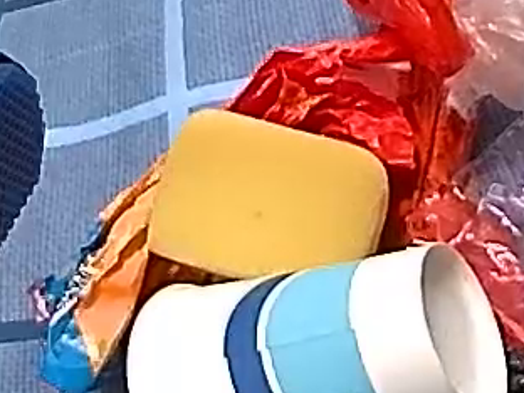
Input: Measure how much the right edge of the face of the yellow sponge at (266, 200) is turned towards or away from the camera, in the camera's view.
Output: towards the camera by 2°
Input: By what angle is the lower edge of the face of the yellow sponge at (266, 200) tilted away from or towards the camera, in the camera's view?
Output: towards the camera by 2°
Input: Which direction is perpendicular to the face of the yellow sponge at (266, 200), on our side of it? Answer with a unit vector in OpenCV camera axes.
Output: (-0.04, -0.03, -1.00)
